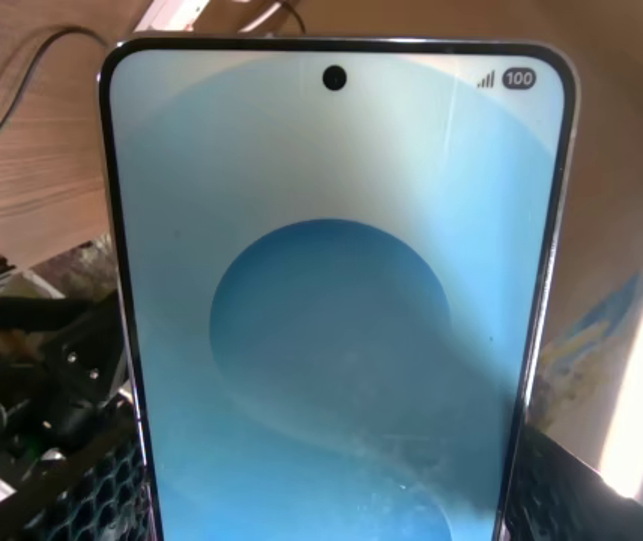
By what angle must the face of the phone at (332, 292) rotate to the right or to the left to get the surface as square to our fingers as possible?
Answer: Turn it to the right by 1°
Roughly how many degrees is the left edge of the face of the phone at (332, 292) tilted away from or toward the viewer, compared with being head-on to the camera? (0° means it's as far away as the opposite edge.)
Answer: Away from the viewer by 1°
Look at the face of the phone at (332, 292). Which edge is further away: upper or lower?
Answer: The lower edge
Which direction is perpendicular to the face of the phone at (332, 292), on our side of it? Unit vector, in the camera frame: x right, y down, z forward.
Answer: (-0.04, 0.30, -0.95)
